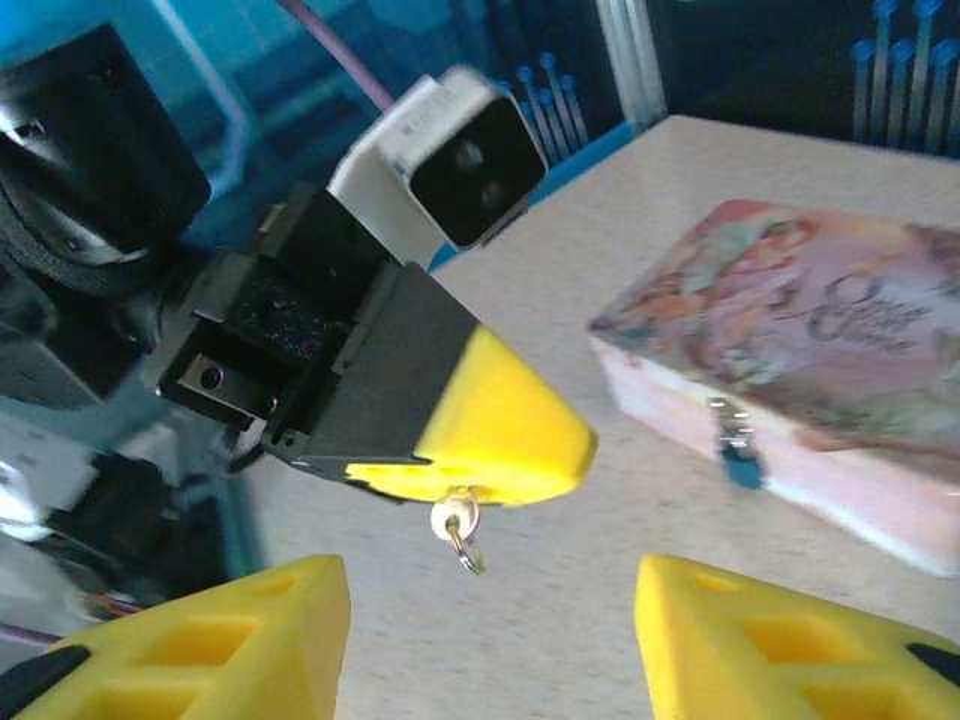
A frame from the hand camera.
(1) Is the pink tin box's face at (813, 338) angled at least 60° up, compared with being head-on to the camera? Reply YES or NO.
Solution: NO
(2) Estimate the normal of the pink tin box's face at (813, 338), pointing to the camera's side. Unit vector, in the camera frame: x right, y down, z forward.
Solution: (-0.38, -0.69, -0.61)
